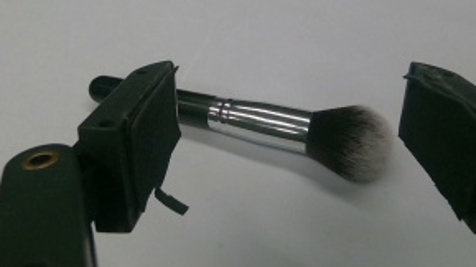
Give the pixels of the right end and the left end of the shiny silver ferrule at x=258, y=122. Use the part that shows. x=308, y=135 and x=208, y=110
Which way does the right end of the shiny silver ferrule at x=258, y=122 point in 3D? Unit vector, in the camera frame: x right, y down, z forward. x=0.91, y=0.24, z=-0.35
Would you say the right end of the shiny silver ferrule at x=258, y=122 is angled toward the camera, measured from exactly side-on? yes
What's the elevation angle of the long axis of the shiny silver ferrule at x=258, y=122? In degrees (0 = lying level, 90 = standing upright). 1 degree
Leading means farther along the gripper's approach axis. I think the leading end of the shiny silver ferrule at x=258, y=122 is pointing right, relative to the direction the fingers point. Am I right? no
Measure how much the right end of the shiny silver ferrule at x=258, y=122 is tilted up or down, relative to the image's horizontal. 14 degrees down
